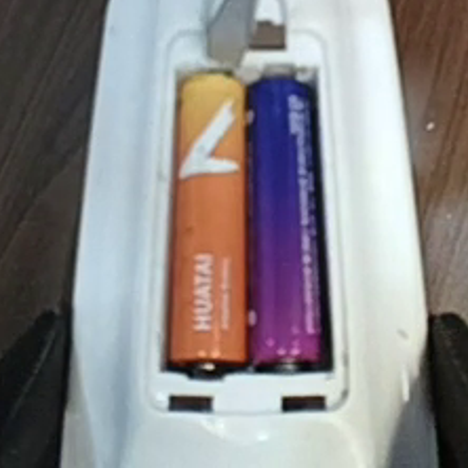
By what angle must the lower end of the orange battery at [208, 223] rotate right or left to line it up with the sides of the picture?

Turn it right by 2 degrees

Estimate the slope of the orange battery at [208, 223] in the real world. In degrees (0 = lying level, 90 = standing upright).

14 degrees

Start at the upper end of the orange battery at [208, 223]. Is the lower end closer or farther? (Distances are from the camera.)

Closer

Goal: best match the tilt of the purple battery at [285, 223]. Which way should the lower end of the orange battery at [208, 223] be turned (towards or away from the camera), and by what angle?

0 degrees

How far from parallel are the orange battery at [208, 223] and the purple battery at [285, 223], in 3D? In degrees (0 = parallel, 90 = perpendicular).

0 degrees

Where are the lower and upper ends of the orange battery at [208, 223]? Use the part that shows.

[204, 372] and [213, 74]

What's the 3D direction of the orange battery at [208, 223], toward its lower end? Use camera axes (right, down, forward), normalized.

(-0.01, 0.95, -0.32)

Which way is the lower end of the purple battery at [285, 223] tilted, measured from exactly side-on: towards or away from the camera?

Towards the camera

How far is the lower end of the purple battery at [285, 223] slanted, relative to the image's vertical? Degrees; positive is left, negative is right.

-1

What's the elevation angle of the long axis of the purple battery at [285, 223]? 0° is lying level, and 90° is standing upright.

14 degrees

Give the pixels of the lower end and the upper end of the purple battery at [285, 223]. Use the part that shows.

[288, 368] and [282, 78]

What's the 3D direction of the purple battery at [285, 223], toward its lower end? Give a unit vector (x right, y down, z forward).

(-0.01, 0.95, -0.32)

